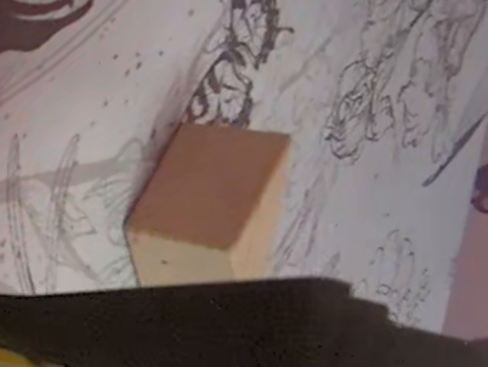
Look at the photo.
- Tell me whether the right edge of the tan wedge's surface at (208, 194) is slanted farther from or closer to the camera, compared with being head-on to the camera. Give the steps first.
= Normal (right, down, forward): x=-0.13, y=-0.65, z=-0.75
Result: closer to the camera
